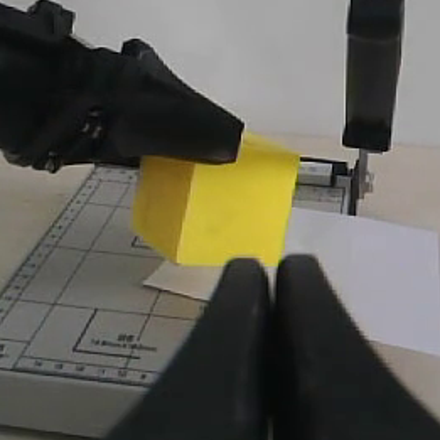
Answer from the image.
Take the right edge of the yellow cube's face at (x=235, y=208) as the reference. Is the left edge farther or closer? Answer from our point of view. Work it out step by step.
Normal (right, down, forward): (0.36, 0.26, -0.90)
Result: closer
